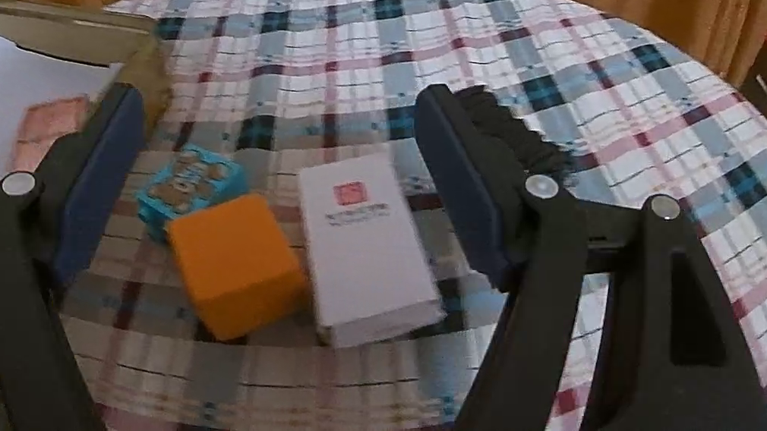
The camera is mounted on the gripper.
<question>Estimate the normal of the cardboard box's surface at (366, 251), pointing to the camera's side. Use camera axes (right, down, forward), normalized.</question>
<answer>[-0.01, -0.57, -0.82]</answer>
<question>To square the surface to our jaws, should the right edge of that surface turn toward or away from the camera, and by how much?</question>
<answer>turn it away from the camera by 9°</answer>
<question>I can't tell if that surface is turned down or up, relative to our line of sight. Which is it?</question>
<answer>up</answer>
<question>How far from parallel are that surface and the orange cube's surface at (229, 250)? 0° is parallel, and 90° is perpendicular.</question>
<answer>2°</answer>
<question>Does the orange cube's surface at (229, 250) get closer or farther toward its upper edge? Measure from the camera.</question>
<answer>farther</answer>
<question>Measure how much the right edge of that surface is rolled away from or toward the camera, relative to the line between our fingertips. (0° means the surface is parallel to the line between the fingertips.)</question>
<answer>toward by 7°</answer>
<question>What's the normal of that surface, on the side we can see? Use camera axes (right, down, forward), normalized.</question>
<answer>[0.03, -0.55, -0.83]</answer>
